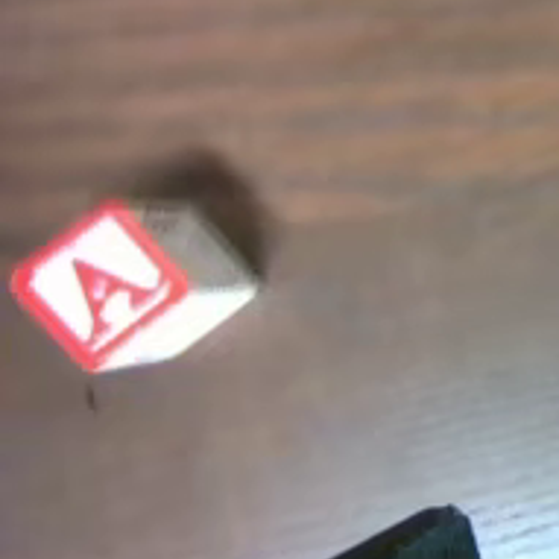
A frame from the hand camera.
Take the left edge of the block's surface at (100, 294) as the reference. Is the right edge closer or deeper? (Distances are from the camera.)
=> Closer.
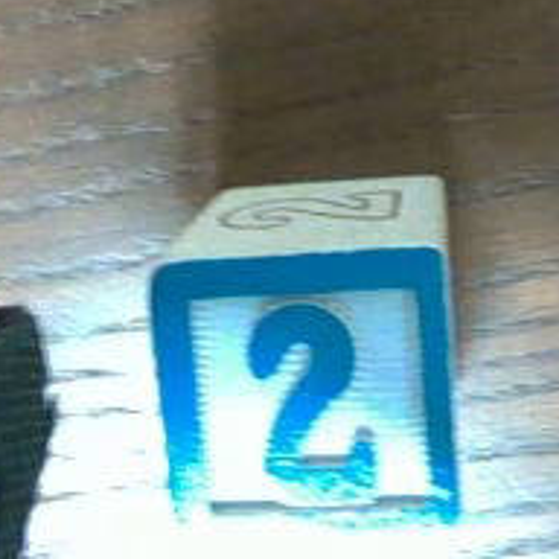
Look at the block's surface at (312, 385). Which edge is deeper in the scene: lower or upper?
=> The lower edge.
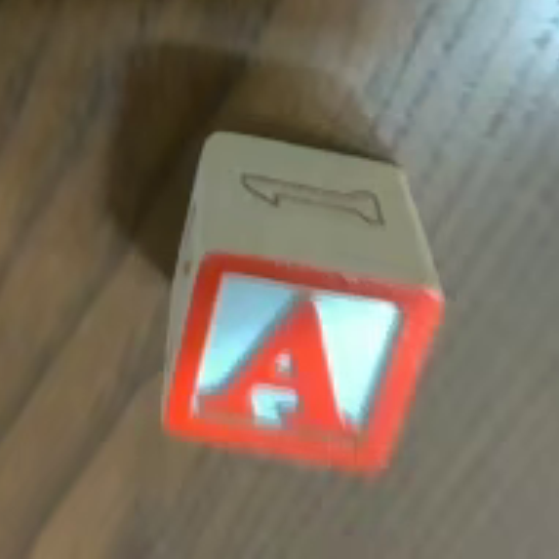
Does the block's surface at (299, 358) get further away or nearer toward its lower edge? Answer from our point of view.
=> Further away.
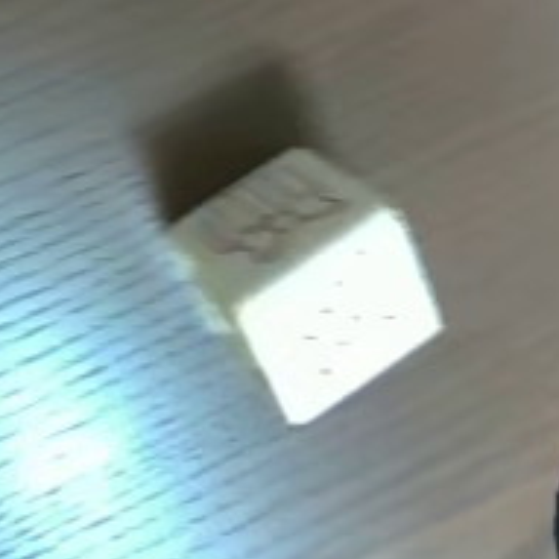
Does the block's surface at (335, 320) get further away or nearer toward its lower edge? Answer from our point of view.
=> Further away.
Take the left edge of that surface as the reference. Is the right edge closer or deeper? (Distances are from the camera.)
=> Deeper.
